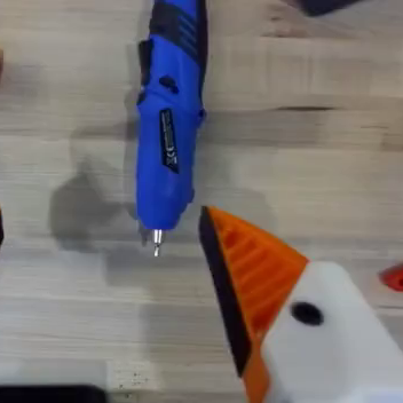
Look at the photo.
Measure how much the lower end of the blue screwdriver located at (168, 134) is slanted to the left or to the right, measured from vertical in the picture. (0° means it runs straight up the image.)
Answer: to the left by 6°
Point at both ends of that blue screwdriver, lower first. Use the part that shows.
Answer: (156, 255) and (181, 0)
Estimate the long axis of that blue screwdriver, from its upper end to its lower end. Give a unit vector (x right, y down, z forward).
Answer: [-0.10, 0.99, 0.06]
